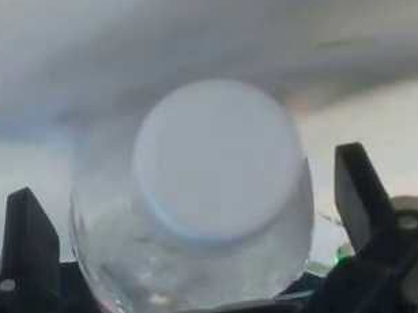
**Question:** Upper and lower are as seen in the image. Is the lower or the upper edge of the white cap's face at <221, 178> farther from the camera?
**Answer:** upper

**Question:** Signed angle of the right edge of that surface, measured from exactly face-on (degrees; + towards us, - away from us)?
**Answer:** -4

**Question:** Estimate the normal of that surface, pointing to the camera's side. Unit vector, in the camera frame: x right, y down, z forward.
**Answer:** x=0.05, y=-0.20, z=-0.98

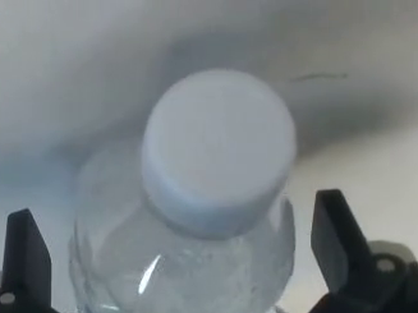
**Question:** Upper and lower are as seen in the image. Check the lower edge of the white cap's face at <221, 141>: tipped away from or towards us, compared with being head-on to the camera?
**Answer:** towards

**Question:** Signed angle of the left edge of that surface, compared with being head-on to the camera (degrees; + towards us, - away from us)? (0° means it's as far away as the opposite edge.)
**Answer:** 6

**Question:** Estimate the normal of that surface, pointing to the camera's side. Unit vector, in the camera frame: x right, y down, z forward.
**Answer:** x=0.09, y=-0.36, z=-0.93

